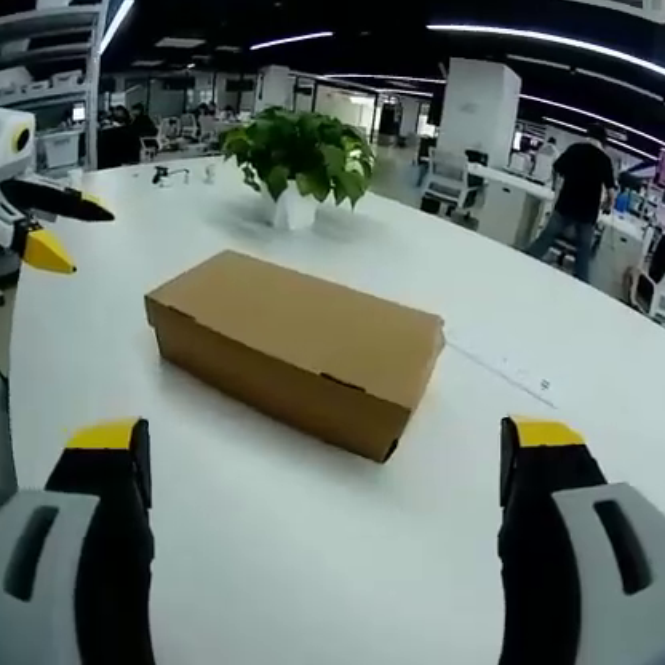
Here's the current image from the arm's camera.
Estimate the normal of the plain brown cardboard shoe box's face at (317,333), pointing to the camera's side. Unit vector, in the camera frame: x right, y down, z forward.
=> (0.12, -0.79, -0.60)
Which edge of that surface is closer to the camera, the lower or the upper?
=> the lower edge
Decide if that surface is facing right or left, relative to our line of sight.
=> right
